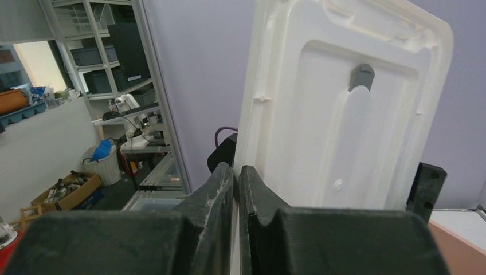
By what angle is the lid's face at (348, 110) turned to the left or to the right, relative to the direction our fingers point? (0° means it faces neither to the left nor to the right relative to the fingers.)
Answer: 17 degrees right
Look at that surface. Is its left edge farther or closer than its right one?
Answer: closer
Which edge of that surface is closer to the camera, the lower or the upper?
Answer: upper
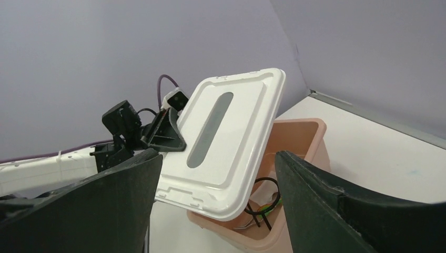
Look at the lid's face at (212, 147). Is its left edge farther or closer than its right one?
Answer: farther
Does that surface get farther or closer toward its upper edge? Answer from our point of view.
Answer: farther
